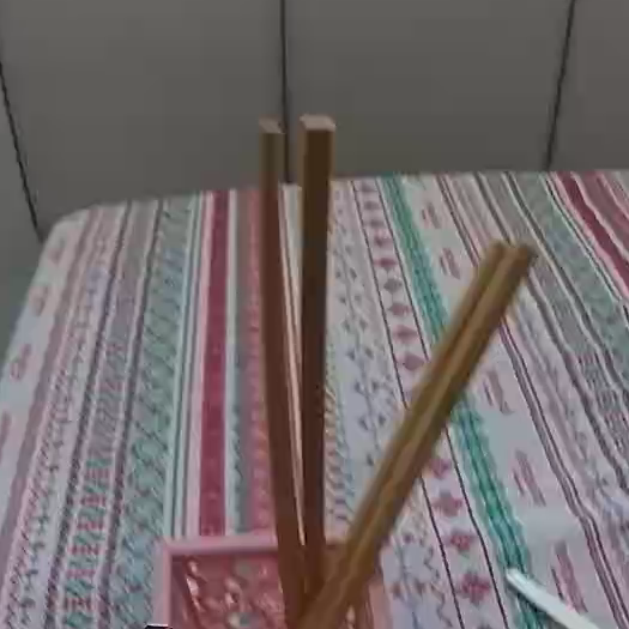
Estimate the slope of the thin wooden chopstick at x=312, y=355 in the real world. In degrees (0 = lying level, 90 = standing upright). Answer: 78 deg
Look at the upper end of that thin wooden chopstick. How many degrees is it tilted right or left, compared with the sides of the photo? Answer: 1 deg right
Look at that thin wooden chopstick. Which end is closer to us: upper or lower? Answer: Upper
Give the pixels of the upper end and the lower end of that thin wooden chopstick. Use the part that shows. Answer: x=319, y=115 and x=314, y=596
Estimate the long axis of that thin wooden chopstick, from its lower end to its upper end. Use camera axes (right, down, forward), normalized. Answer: [0.01, -0.90, -0.43]
